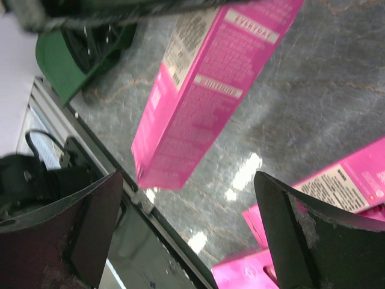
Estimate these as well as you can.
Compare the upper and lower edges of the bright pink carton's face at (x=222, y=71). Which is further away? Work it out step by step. Normal (right, down, forward): (0.17, 0.70, -0.70)
Result: Lower.
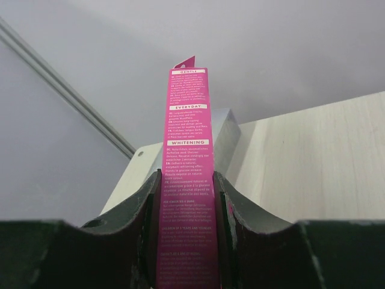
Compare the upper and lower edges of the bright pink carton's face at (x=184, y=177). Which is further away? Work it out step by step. Normal (right, down, forward): (-0.08, -0.52, -0.85)
Result: Upper.
